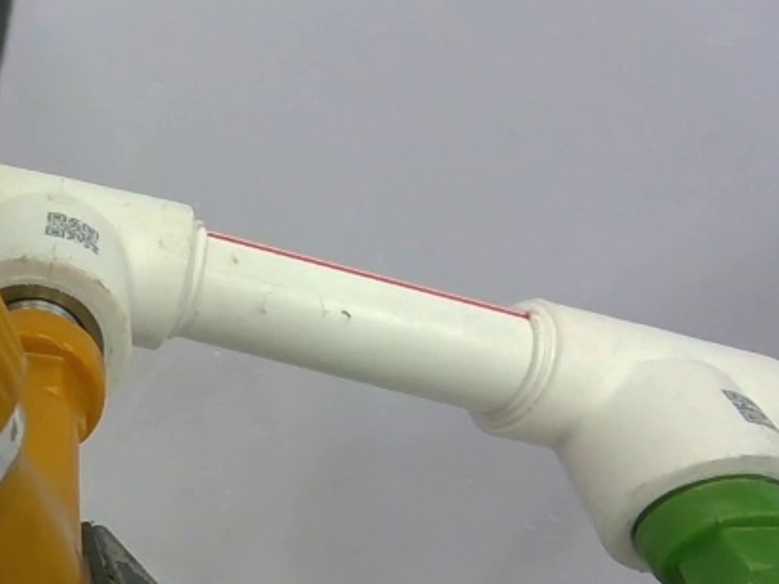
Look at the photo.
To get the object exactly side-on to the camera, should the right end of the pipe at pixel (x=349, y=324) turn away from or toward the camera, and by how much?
turn it toward the camera by 23°
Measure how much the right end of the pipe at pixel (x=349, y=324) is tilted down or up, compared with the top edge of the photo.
down by 15°
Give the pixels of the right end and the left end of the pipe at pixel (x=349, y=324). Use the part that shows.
(x=527, y=371) and (x=192, y=282)
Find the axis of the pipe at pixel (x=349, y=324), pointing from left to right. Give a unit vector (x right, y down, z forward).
(0.87, 0.28, 0.40)
